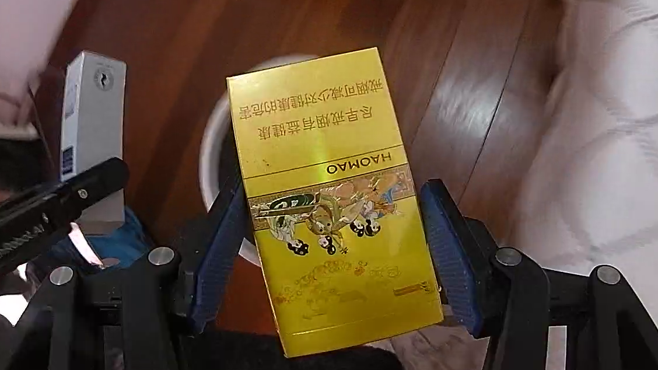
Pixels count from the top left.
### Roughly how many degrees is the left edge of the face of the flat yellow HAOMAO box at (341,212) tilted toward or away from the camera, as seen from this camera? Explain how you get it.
Normal (right, down, forward): [-0.01, -0.05, -1.00]
Result: toward the camera by 1 degree

